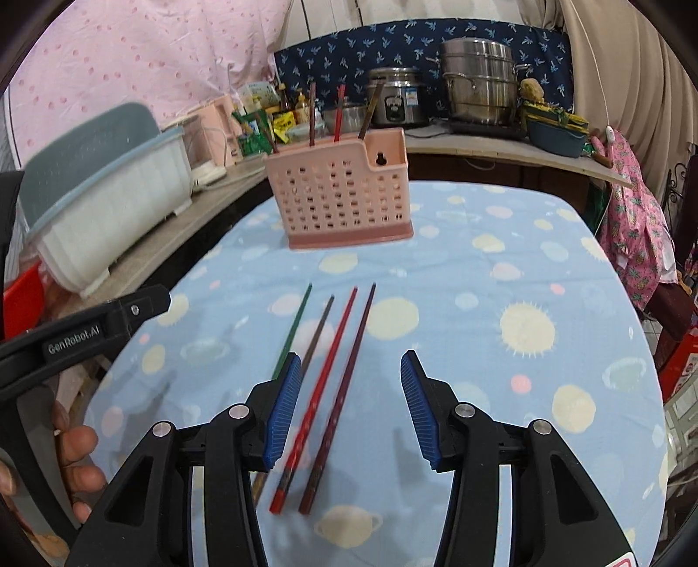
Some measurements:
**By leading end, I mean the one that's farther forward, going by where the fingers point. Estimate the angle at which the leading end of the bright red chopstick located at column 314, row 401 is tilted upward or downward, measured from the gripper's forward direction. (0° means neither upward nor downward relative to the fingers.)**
Up by 30 degrees.

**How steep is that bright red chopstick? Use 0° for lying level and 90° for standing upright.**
0 degrees.

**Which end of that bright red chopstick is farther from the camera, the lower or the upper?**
Upper.

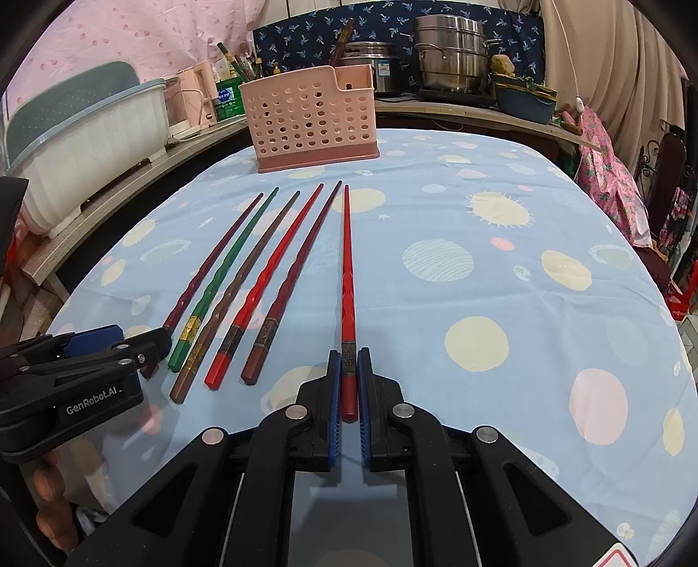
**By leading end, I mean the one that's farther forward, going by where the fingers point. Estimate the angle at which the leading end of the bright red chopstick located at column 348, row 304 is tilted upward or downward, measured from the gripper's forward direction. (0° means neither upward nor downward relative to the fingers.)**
Up by 29 degrees.

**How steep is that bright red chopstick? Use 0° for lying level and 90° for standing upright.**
1 degree.

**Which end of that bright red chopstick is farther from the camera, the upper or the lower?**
Upper.

